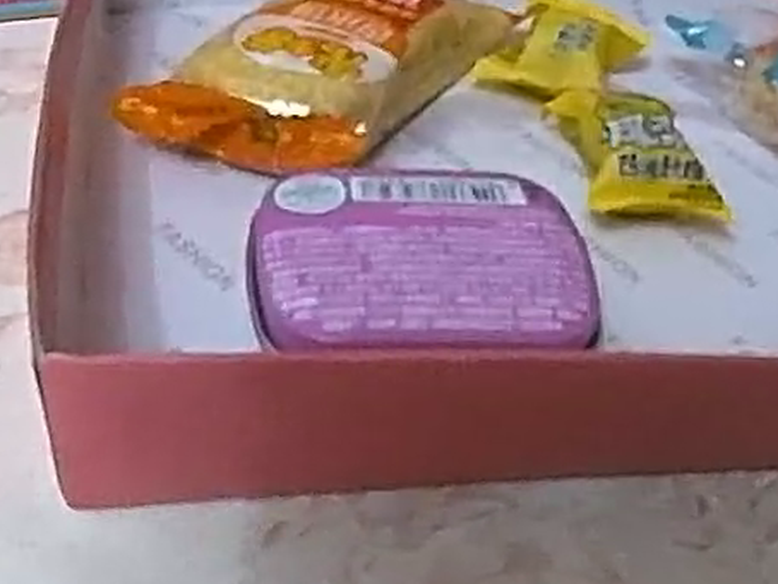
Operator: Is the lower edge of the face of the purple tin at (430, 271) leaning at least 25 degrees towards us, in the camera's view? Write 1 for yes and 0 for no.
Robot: 1
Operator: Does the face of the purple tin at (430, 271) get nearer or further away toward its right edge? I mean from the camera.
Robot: further away
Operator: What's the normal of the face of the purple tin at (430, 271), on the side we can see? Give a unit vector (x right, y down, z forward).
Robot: x=0.10, y=-0.70, z=-0.71
